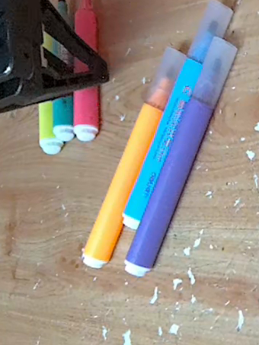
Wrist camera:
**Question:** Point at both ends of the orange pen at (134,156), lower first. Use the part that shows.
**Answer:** (89,266) and (176,50)

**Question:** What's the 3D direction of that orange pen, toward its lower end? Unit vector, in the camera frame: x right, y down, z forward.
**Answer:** (-0.37, 0.92, 0.11)

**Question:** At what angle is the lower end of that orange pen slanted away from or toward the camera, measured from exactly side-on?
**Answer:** 5 degrees away

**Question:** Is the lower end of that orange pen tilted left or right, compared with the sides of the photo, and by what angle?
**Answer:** 22 degrees left

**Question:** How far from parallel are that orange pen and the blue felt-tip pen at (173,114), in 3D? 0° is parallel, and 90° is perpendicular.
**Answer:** 2 degrees

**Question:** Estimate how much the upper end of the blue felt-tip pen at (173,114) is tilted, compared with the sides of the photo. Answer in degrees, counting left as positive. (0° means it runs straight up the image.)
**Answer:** -22

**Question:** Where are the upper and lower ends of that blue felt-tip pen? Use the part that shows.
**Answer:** (219,2) and (126,227)

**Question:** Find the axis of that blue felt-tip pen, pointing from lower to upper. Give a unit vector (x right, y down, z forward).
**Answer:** (0.39, -0.92, -0.07)

